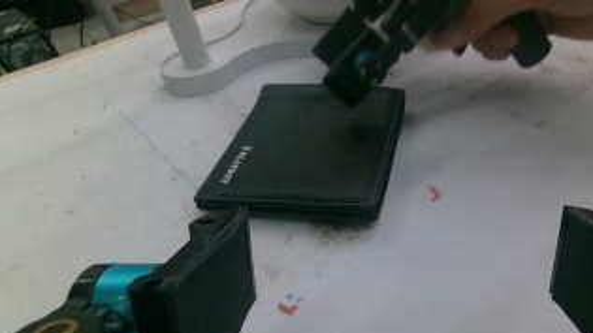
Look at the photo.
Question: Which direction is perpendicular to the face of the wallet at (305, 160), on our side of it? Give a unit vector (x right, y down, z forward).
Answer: (-0.20, -0.76, -0.62)

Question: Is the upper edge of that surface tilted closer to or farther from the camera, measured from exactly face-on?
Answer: farther from the camera

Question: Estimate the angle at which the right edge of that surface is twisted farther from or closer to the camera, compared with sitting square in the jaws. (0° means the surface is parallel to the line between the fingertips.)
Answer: closer to the camera by 5 degrees

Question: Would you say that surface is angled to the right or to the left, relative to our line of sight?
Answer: to the left

